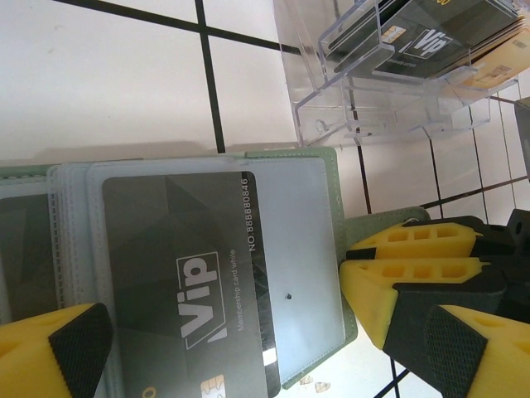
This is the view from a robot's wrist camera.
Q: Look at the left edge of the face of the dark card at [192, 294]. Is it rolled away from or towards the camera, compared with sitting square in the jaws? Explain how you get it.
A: Normal (right, down, forward): [0.64, -0.08, -0.77]
Line between the fingertips: [1.00, 0.00, 0.00]
Result: Towards
